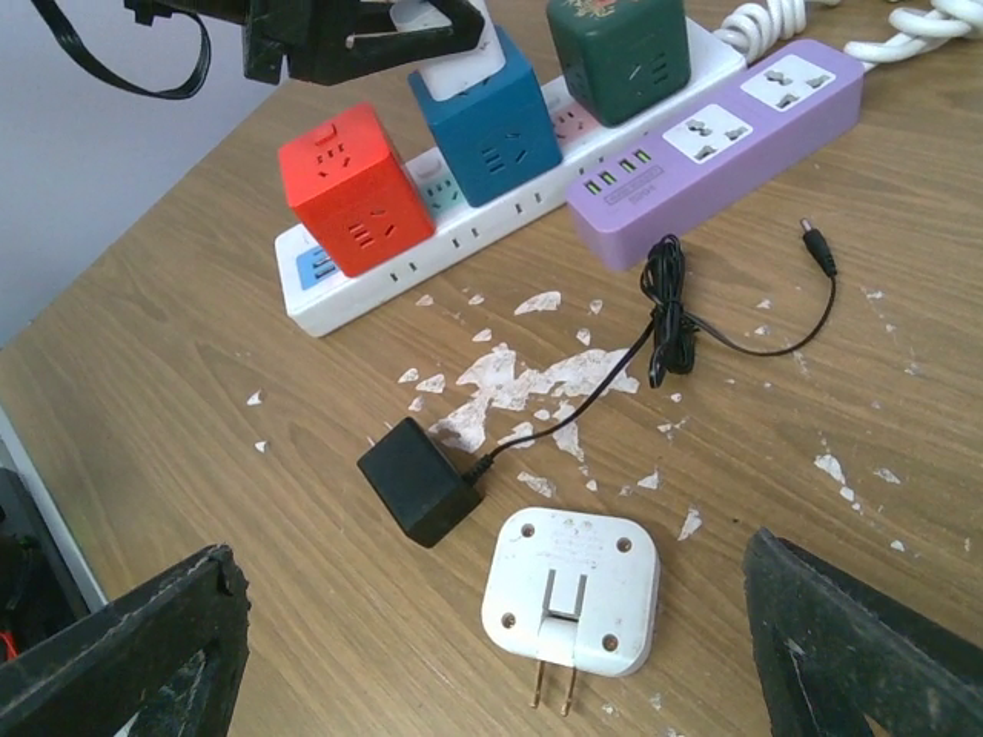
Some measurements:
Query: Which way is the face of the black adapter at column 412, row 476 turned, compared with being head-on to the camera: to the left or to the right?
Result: Left.
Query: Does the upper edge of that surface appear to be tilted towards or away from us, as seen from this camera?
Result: Away.
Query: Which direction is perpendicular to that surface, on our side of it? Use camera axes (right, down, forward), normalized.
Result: x=-0.33, y=-0.50, z=-0.80
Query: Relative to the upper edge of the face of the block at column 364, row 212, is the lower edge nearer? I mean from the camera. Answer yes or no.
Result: No.
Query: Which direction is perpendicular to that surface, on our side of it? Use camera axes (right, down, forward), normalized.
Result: x=0.34, y=0.72, z=-0.60
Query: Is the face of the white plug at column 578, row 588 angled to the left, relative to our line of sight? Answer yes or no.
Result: Yes.
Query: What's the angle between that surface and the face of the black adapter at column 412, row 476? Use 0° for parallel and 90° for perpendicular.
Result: 1 degree.
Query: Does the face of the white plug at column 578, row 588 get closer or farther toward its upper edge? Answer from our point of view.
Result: Farther.
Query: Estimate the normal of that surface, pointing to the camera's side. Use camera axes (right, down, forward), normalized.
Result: x=-0.34, y=-0.50, z=-0.80
